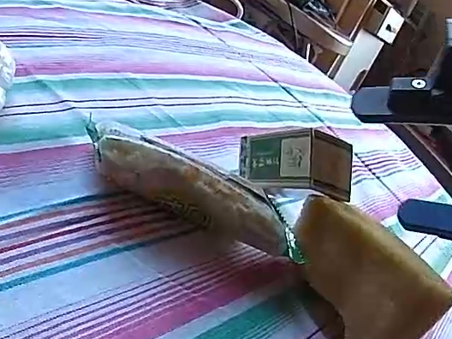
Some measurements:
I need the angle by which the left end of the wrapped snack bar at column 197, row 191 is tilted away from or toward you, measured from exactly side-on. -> 5 degrees toward
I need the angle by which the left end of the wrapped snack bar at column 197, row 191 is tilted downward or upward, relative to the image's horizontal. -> 27 degrees up
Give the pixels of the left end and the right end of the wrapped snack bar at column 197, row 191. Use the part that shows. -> column 83, row 140 and column 305, row 251
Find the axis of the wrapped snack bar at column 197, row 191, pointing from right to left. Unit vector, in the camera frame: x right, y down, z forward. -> [-0.90, -0.42, -0.12]
